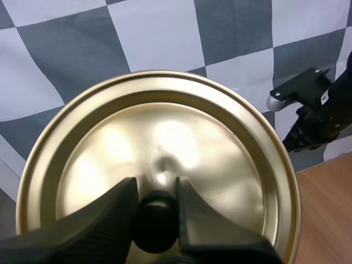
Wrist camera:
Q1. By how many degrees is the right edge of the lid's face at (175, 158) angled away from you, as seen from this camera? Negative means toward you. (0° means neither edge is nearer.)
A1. -1

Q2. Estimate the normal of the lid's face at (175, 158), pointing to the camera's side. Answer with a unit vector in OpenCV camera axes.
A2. x=-0.01, y=-0.14, z=-0.99

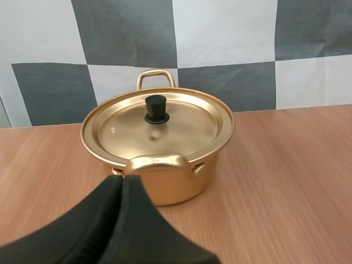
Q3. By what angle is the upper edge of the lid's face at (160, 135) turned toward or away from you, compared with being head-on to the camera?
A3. Away by 58°

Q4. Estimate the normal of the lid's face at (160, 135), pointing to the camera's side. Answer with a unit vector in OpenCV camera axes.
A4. x=0.01, y=-0.85, z=-0.52

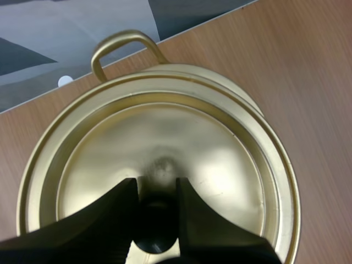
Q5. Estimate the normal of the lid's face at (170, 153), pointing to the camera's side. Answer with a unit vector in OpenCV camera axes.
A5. x=-0.04, y=-0.02, z=-1.00

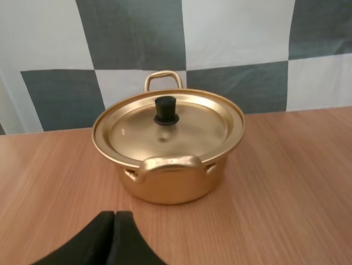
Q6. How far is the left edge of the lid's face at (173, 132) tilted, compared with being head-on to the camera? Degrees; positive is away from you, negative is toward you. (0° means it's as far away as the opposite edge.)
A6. 2

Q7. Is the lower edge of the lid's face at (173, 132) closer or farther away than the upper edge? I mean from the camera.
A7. Closer

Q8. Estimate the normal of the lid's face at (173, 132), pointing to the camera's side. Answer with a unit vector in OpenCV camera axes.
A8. x=-0.02, y=-0.86, z=-0.51

